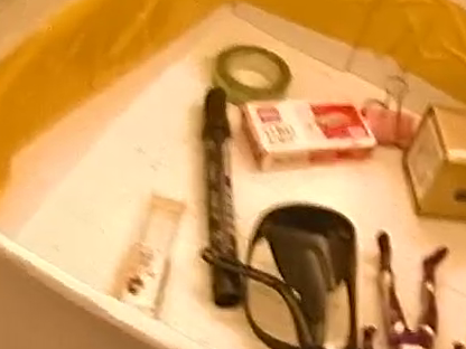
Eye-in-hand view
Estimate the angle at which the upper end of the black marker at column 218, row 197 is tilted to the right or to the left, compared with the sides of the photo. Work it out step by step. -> Ends: upper column 214, row 86; lower column 228, row 307
Result: Left by 4°
